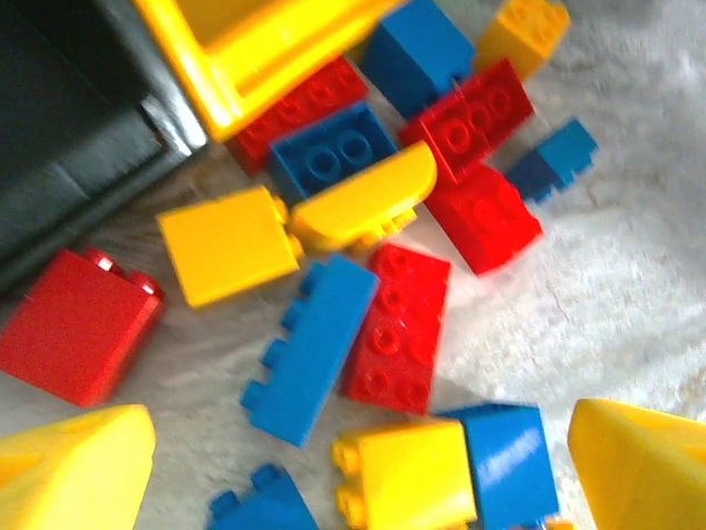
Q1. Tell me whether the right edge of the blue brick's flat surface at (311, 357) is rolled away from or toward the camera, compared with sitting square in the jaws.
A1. Away from the camera.

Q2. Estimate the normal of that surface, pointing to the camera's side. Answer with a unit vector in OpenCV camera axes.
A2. x=0.22, y=-0.25, z=-0.94

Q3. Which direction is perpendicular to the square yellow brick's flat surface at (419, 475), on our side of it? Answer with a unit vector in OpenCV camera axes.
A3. x=0.24, y=-0.23, z=-0.94

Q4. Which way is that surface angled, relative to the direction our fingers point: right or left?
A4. Right.

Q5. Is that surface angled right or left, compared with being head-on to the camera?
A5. Right.

